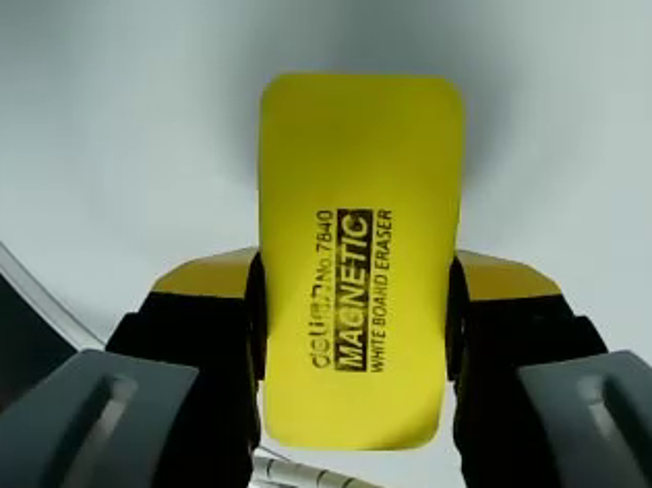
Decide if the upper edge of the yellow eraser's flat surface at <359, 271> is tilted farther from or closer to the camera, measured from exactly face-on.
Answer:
Closer.
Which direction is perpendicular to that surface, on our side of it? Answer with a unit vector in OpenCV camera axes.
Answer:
x=-0.05, y=0.23, z=-0.97
